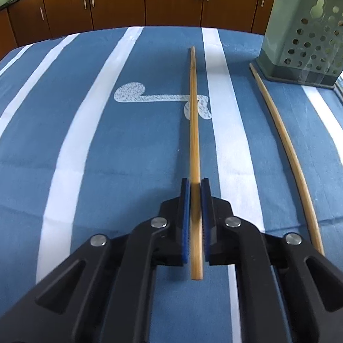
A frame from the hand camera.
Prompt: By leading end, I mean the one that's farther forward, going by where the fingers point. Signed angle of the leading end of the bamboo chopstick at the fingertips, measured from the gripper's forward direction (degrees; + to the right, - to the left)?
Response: -1

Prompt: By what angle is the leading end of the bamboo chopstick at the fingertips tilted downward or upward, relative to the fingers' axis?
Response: Up by 33°

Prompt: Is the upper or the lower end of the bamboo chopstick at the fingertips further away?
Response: Upper

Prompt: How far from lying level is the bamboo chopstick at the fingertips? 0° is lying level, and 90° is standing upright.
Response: 4°

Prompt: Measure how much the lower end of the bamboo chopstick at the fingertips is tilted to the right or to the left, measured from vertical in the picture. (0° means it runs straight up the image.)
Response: Right by 1°

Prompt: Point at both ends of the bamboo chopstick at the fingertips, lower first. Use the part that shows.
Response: [197, 279] and [192, 46]

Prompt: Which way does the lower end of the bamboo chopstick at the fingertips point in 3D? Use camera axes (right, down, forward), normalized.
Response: x=-0.06, y=0.85, z=-0.52

